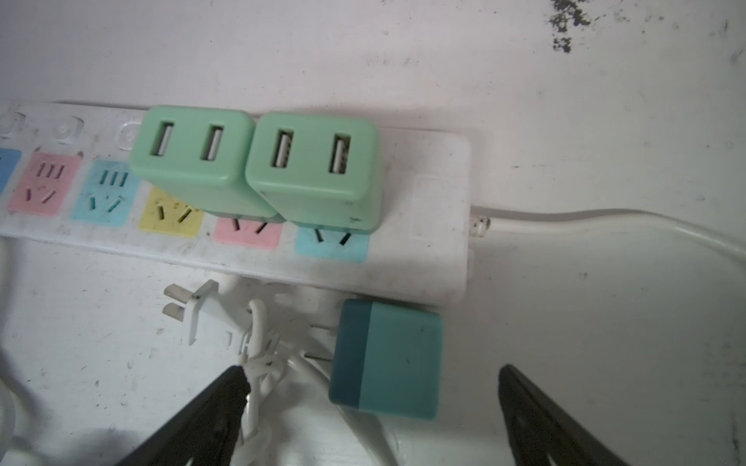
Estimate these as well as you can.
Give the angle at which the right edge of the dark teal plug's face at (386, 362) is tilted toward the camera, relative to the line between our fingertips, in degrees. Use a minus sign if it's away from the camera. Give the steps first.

Normal (right, down, forward): [-0.08, -0.25, -0.97]
Line between the fingertips: [1.00, 0.00, 0.01]
Result: 5

